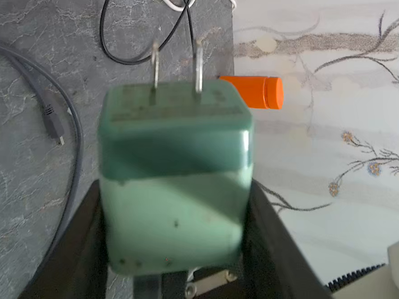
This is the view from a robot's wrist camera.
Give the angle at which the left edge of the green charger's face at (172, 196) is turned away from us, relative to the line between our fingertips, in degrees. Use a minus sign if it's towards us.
-4
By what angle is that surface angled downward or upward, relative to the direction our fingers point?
15 degrees up.
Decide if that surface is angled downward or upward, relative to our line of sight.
Down.
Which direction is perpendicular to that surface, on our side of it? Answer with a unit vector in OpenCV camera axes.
x=0.15, y=0.54, z=-0.83
